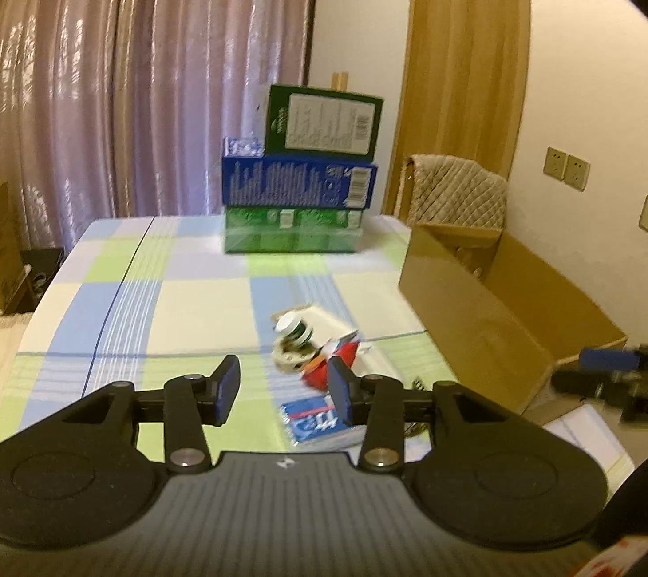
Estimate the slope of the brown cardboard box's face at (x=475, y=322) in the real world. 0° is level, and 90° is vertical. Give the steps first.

Normal (right, down, forward): x=-0.97, y=0.05, z=-0.24
Up: x=0.15, y=-0.83, z=-0.53
Result: 87°

